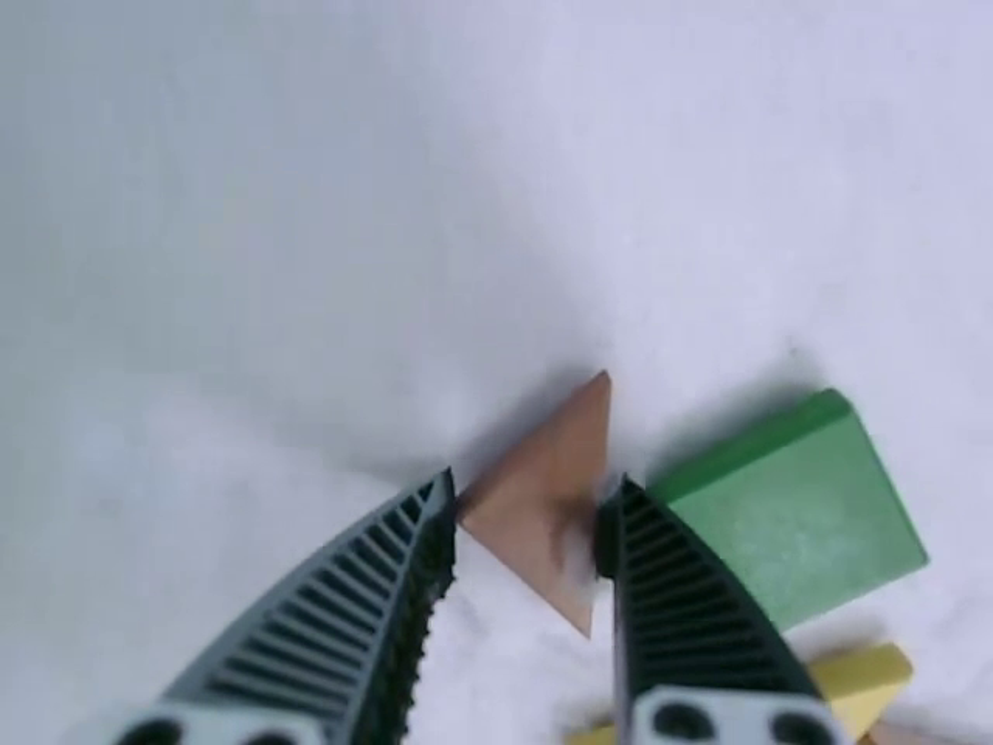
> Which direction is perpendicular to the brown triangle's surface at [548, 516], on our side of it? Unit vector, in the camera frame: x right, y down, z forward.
(0.22, 0.35, -0.91)
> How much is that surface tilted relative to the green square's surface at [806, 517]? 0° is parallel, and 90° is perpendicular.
13°.
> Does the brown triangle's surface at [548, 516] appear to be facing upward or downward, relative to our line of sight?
Down.
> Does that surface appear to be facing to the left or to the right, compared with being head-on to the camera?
Right.
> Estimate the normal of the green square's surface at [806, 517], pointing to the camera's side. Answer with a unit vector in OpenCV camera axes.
(0.00, 0.39, -0.92)
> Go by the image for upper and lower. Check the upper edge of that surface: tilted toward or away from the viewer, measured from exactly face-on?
Toward.
